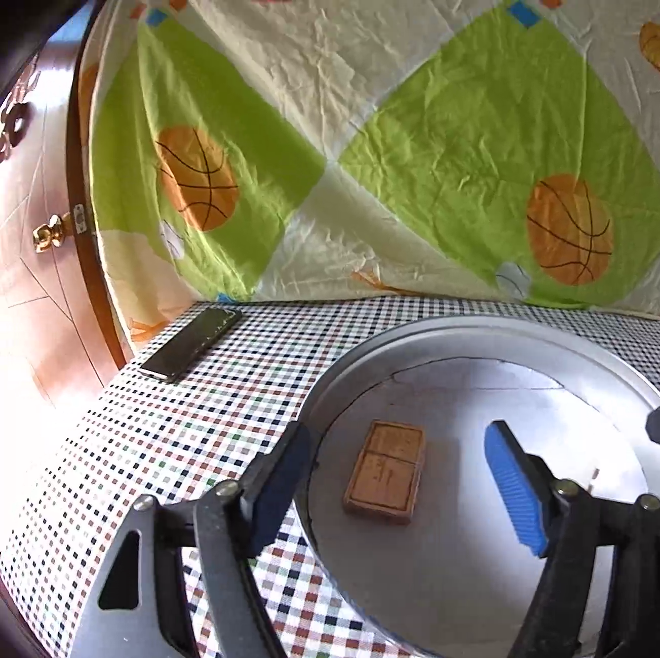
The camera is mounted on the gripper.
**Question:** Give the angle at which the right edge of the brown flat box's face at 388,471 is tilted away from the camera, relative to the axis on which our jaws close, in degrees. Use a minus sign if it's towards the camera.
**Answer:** 3

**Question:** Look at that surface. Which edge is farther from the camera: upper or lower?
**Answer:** Upper.

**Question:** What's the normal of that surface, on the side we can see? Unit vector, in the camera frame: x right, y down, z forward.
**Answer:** (-0.05, -0.86, -0.51)

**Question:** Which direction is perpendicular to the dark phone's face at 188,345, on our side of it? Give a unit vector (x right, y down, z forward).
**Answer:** (-0.10, -0.85, -0.51)

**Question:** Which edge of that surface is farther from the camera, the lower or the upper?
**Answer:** Upper.

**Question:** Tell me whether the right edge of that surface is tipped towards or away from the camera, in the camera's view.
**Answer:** Towards.

